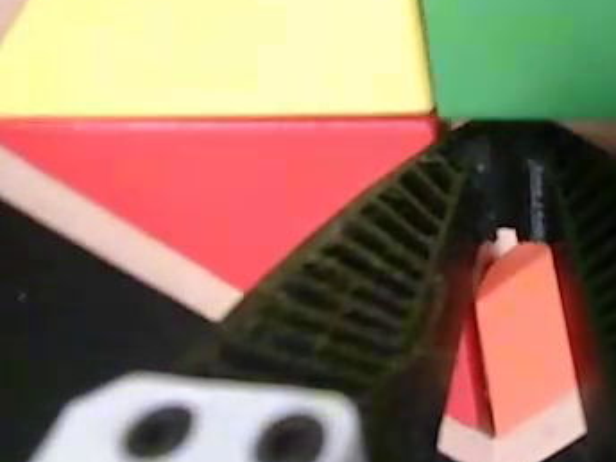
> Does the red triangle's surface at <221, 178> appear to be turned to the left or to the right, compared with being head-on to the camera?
Left
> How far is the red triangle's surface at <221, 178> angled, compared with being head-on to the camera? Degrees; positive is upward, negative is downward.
-43
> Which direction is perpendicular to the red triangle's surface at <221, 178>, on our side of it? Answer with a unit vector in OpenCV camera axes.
[-0.30, 0.68, -0.67]
